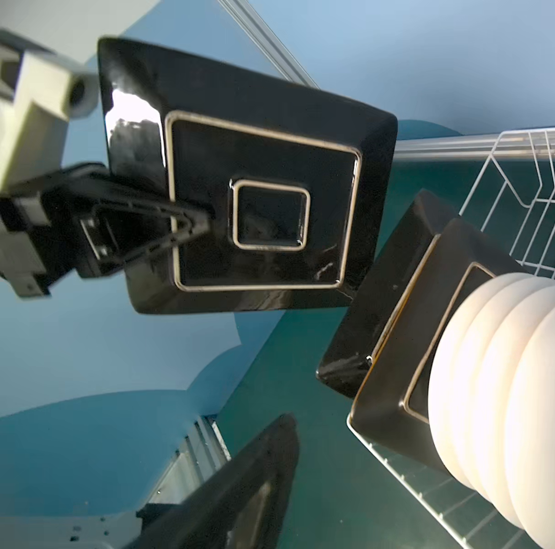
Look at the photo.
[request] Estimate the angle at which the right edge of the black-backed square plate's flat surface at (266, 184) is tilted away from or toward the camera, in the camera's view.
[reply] 2° toward
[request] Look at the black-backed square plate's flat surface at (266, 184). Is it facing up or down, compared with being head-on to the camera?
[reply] Down
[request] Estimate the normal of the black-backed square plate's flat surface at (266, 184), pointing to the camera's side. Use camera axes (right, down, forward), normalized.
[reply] [0.00, 0.43, -0.90]
